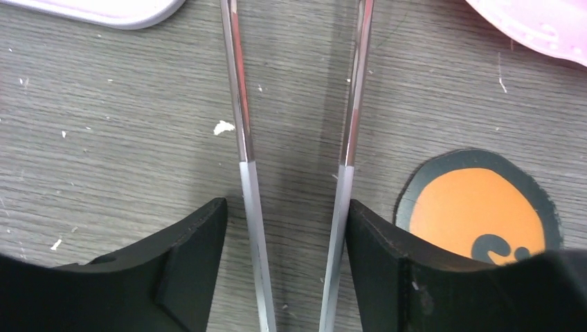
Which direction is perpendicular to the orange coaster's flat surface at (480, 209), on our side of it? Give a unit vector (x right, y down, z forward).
(-0.01, 0.00, -1.00)
